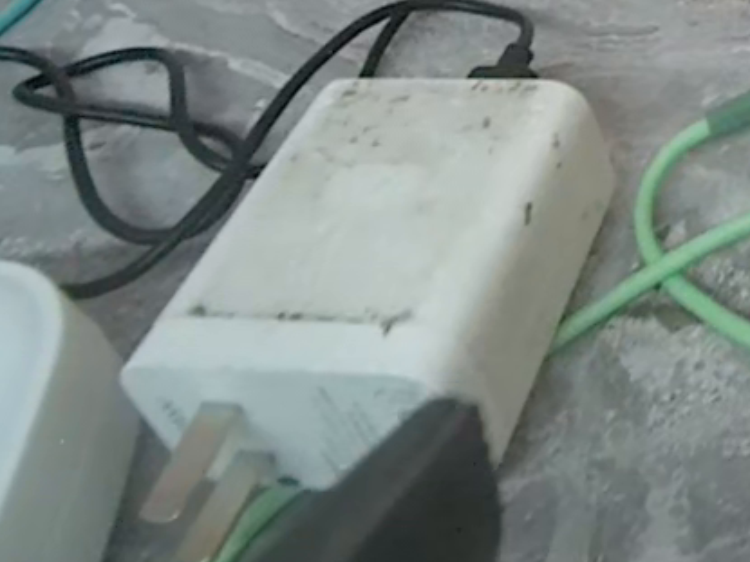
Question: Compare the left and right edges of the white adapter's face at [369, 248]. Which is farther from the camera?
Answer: Left.

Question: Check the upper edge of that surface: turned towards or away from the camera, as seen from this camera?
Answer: Away.

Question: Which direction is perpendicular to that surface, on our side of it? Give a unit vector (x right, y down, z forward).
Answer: (-0.37, -0.62, -0.69)

